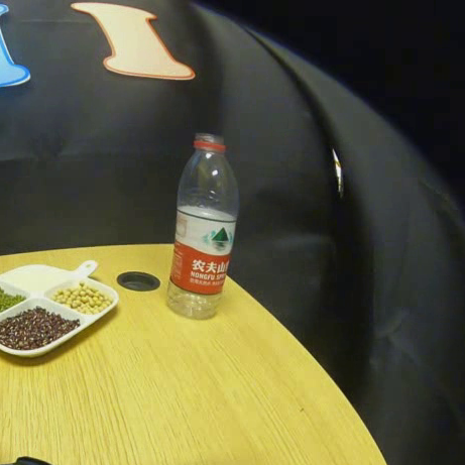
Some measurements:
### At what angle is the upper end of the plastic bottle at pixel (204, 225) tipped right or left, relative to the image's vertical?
right by 7 degrees

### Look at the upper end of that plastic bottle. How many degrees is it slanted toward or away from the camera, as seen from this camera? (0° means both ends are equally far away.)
toward by 5 degrees

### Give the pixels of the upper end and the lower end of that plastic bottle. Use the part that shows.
(208, 134) and (187, 316)

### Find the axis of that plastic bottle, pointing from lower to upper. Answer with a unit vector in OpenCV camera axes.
(0.20, -0.98, -0.08)

